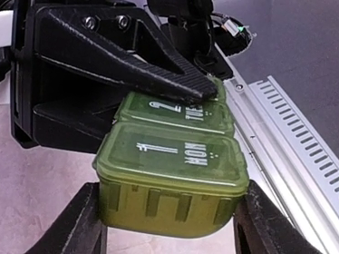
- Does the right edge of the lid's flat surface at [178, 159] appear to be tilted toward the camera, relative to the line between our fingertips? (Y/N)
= N
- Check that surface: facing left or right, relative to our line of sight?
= right
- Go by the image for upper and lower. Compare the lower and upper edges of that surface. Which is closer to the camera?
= the lower edge
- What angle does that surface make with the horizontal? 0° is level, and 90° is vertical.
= 27 deg
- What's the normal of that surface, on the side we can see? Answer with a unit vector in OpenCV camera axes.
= [0.17, -0.85, -0.50]
